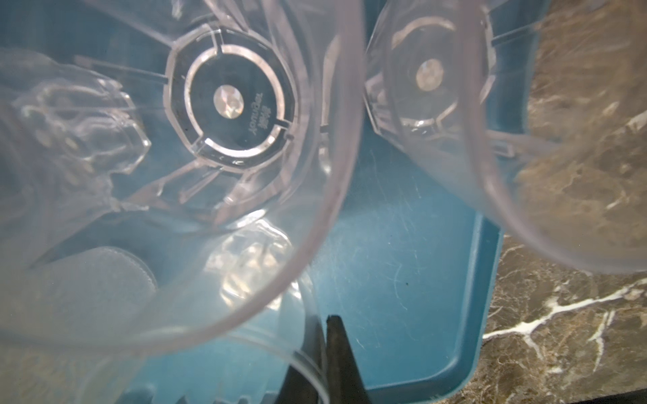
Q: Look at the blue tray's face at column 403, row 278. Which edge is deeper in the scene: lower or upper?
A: lower
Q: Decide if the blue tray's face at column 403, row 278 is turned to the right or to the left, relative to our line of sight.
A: right
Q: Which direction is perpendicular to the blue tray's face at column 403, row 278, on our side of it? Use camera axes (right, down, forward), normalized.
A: x=0.08, y=0.36, z=-0.93
